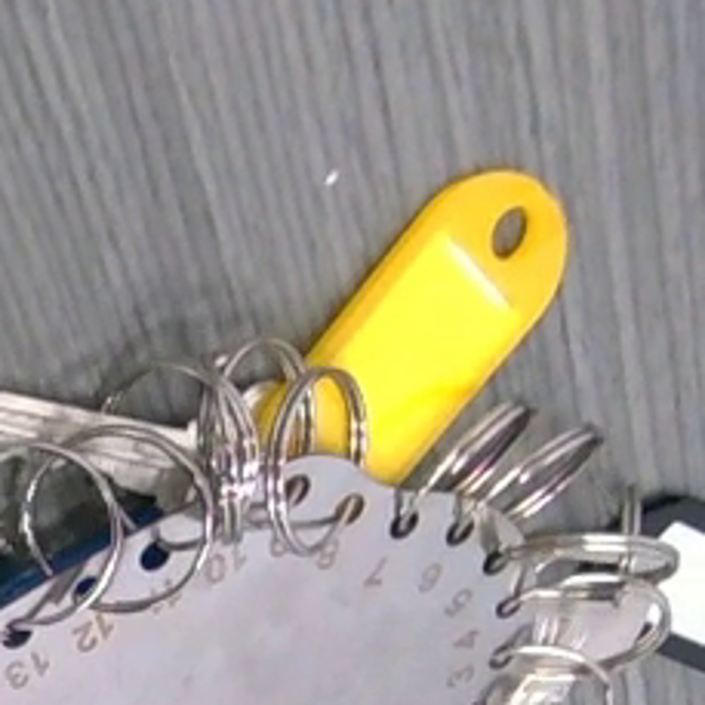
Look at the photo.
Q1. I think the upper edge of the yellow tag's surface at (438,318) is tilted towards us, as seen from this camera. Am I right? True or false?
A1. True.

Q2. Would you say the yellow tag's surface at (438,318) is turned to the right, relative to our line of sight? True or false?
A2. True.

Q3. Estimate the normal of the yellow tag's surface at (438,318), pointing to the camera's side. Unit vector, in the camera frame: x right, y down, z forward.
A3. [0.56, 0.15, -0.81]

